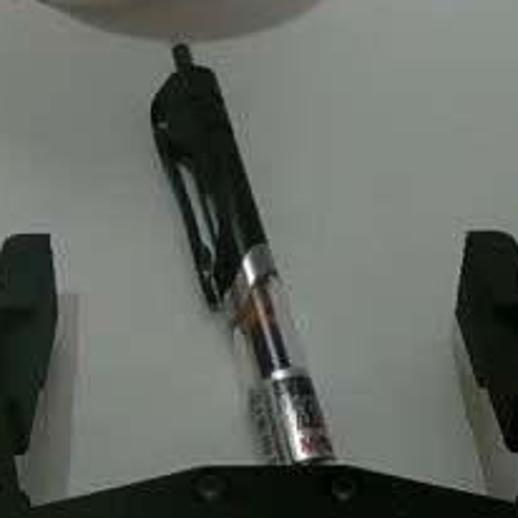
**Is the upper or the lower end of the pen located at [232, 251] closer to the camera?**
lower

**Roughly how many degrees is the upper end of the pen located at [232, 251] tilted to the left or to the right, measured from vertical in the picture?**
19° left

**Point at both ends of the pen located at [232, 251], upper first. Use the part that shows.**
[162, 50] and [308, 469]

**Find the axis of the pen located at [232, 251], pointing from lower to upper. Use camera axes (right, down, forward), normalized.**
[-0.31, -0.86, 0.40]

